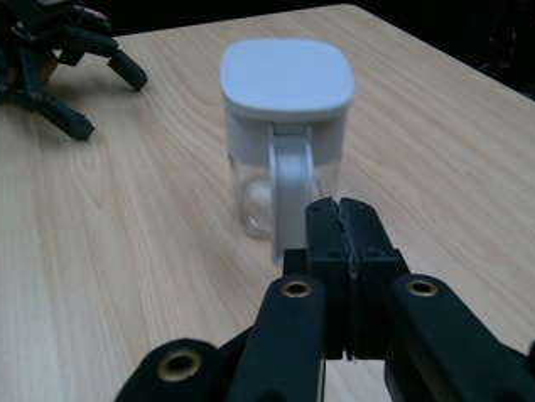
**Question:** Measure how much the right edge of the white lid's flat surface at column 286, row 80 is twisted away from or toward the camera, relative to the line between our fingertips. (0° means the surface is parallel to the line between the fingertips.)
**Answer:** away by 3°

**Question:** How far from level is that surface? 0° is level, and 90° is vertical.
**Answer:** 2°

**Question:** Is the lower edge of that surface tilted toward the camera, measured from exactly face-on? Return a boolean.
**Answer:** true

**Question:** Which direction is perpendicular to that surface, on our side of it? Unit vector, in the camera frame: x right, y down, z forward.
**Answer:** [-0.02, -0.67, -0.74]

